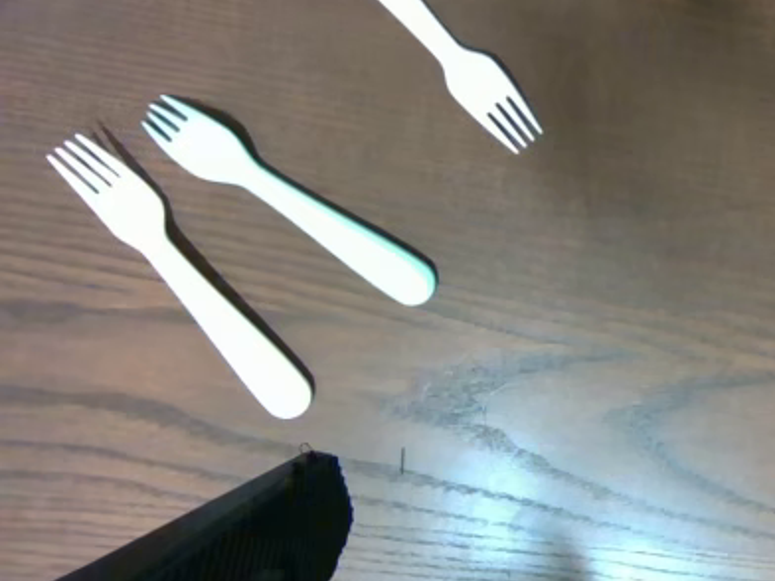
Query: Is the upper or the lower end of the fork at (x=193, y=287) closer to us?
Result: Lower.
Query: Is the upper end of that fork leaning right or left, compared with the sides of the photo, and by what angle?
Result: 40° left.
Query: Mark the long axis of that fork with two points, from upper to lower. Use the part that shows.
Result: (x=68, y=138) and (x=300, y=415)
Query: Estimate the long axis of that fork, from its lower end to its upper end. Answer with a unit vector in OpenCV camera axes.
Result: x=-0.60, y=-0.78, z=0.15
